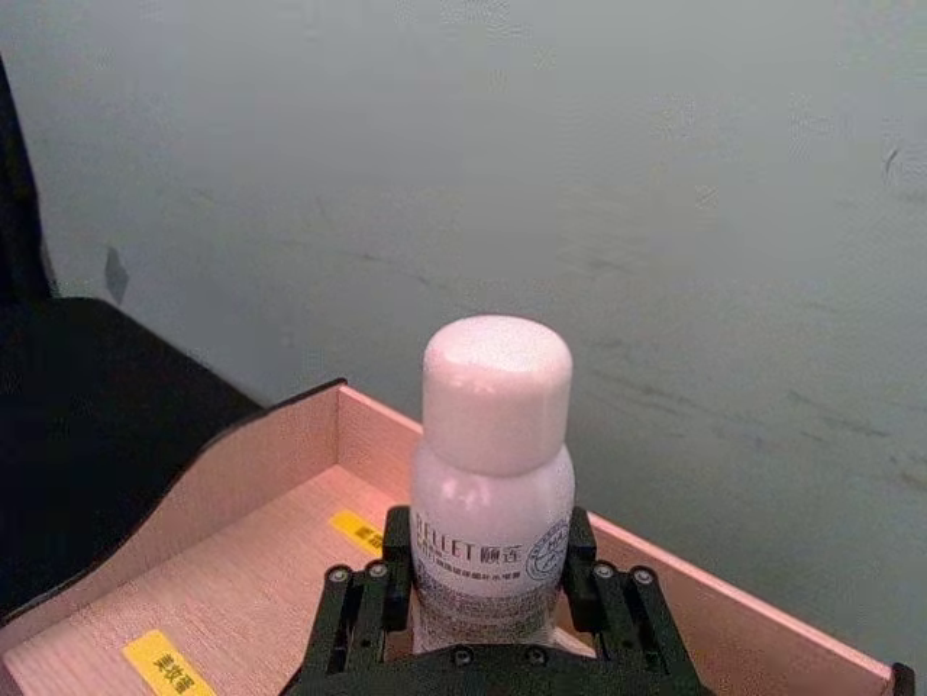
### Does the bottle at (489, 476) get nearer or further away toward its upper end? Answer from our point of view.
Nearer.

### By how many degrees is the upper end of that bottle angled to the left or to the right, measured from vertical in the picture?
1 degree right.

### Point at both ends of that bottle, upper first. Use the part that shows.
(492, 316) and (484, 656)

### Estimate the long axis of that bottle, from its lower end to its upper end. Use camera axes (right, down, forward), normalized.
(0.00, -0.95, -0.33)

